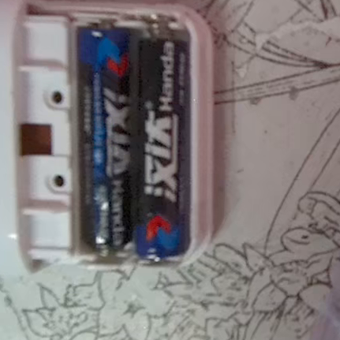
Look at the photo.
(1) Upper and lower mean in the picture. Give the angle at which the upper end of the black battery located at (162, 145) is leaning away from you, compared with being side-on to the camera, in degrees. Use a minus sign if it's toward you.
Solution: -3
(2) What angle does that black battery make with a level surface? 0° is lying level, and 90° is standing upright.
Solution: 3°
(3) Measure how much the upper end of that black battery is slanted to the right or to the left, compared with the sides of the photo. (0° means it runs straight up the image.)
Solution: 0°
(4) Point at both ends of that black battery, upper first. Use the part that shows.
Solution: (163, 31) and (162, 260)
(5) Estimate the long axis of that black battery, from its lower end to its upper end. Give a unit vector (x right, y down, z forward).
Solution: x=0.00, y=-1.00, z=-0.10
